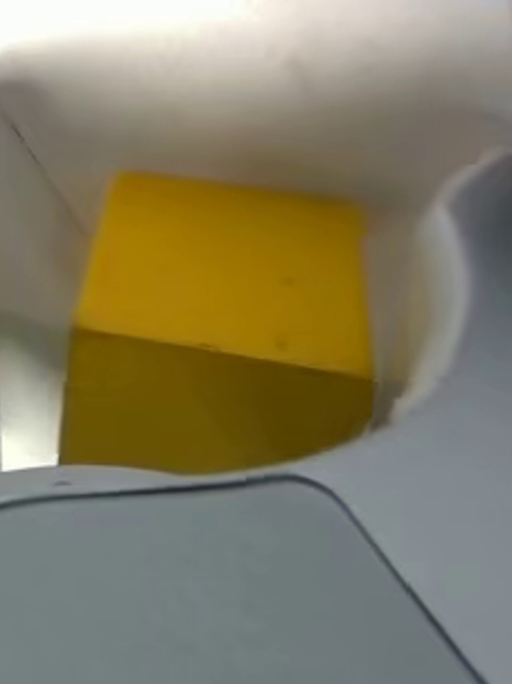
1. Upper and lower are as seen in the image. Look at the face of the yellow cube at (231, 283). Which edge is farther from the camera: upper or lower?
The upper edge.
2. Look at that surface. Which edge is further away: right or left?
The right edge.
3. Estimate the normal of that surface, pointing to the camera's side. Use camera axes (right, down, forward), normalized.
(0.20, -0.73, -0.65)
